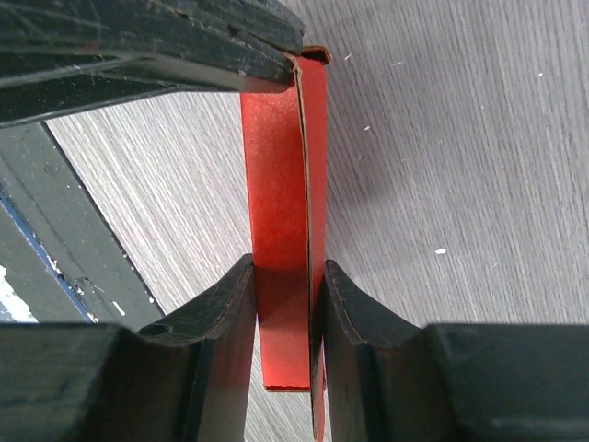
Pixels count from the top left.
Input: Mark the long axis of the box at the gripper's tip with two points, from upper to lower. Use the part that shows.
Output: (287, 45) and (287, 391)
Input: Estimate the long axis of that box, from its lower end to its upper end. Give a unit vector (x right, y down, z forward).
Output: x=0.01, y=-0.90, z=-0.43
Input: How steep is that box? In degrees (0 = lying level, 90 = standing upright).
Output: 1°
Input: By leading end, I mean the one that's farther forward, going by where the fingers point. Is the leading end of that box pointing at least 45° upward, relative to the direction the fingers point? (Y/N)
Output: Y
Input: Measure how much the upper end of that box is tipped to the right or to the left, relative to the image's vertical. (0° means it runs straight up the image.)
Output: 0°
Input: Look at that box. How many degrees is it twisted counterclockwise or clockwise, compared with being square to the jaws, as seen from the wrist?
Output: 0°
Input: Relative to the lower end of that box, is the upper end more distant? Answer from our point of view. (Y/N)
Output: N
